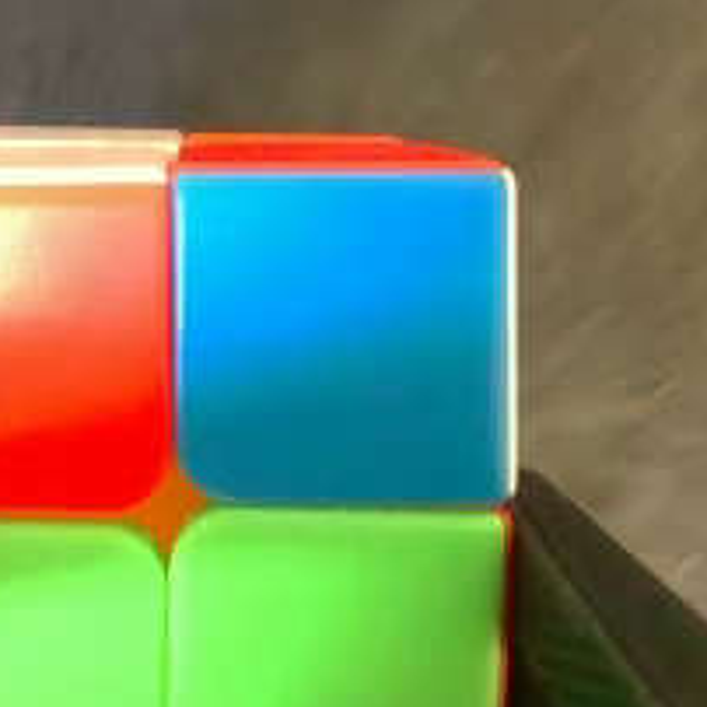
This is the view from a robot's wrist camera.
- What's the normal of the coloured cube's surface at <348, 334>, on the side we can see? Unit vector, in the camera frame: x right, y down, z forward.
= (0.15, 0.19, -0.97)
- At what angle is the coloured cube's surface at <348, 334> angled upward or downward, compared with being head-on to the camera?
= downward by 10°
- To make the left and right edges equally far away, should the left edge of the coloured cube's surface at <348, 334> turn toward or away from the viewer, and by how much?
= turn it away from the viewer by 9°
